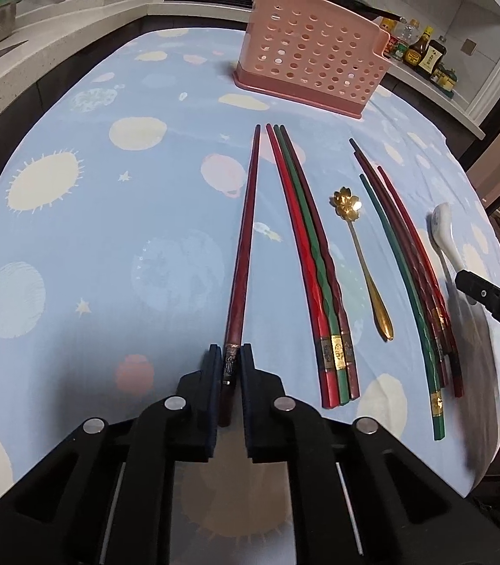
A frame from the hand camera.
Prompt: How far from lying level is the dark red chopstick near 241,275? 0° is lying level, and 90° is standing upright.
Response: 1 degree

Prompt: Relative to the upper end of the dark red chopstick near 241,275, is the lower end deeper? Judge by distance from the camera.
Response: nope

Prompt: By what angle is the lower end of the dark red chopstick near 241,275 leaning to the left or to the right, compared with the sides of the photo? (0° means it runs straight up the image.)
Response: left by 7 degrees

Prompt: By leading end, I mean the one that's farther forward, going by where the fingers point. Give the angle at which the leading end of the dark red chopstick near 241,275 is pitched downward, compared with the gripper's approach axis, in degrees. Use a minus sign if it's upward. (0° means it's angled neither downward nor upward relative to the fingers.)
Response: -47

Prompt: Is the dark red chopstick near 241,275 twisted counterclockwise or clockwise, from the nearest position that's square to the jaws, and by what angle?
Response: CW by 9 degrees

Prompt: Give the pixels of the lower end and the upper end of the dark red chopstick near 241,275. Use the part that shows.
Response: 222,426 and 257,124

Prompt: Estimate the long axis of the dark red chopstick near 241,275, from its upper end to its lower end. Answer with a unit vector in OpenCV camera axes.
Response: (-0.09, 0.88, -0.46)

